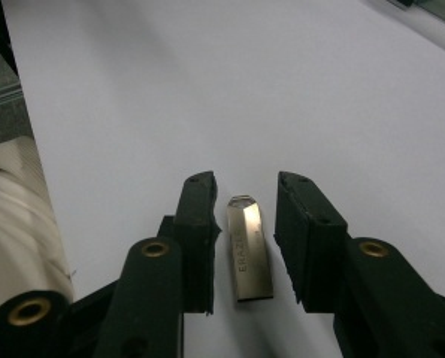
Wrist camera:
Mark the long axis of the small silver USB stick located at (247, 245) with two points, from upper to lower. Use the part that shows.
(240, 195) and (255, 299)
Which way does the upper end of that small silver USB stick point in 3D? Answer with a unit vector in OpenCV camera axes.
(-0.10, -0.85, 0.52)
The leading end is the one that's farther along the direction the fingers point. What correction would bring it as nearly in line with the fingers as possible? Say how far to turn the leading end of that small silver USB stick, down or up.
turn it 40 deg down
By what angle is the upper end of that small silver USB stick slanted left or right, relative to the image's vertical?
8 deg left
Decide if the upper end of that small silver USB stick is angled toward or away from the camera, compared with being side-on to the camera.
away
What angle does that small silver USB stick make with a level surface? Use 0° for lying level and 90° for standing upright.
2 deg
